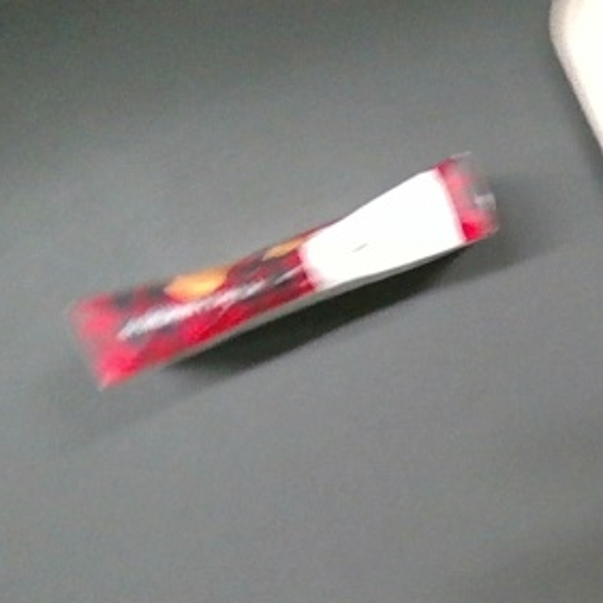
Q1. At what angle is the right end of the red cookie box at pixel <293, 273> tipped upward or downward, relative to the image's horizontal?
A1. Up by 23°.

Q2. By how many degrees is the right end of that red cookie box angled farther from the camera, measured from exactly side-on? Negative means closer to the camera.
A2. -5

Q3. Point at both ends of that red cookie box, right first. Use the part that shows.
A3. <491, 189> and <85, 361>

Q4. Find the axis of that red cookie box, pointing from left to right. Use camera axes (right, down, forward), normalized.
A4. [0.91, -0.40, -0.08]

